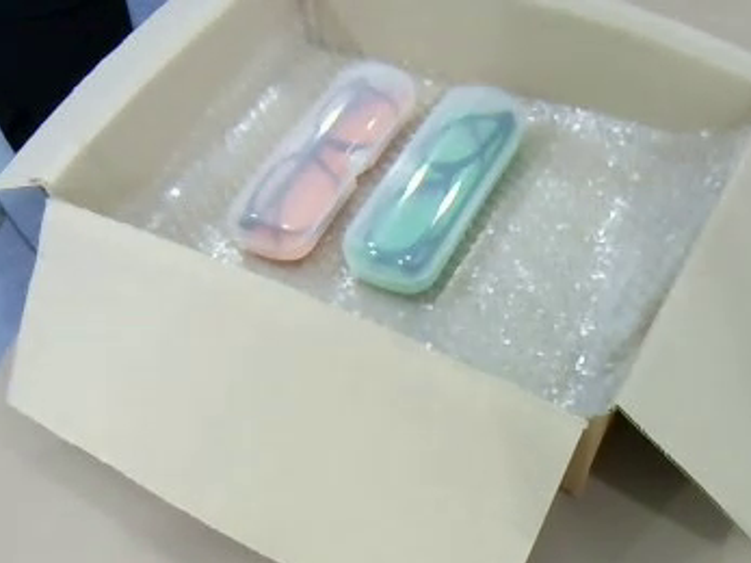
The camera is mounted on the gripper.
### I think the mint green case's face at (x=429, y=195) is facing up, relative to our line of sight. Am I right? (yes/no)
yes

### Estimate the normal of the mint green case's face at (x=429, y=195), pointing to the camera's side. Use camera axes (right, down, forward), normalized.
(-0.14, -0.54, -0.83)

